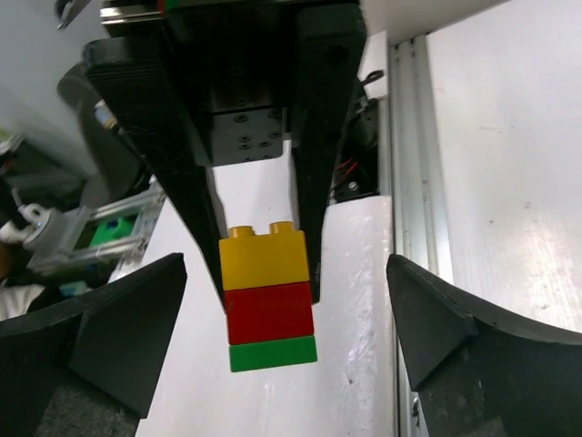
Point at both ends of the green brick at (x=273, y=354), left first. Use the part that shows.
(x=229, y=360) and (x=315, y=348)

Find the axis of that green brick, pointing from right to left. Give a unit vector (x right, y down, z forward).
[-0.99, 0.13, -0.04]

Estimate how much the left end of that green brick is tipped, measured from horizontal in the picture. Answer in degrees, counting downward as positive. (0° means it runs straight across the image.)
8

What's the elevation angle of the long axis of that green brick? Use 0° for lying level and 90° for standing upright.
28°

